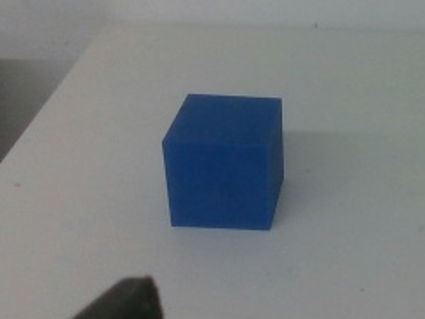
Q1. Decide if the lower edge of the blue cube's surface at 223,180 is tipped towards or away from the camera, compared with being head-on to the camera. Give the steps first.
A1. Normal (right, down, forward): x=-0.17, y=0.61, z=-0.77
Result: Away

